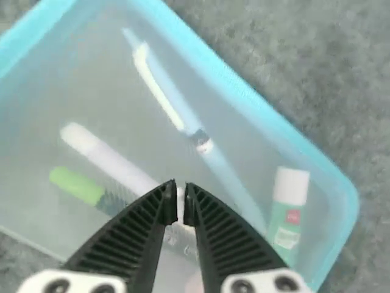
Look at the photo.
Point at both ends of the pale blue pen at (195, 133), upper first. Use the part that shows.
(121, 29) and (266, 232)

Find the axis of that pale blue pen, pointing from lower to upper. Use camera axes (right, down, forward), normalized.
(-0.58, -0.81, -0.09)

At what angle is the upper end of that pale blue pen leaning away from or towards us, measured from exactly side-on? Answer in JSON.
{"direction": "towards", "degrees": 4}

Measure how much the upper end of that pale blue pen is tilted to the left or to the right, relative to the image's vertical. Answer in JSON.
{"direction": "left", "degrees": 36}

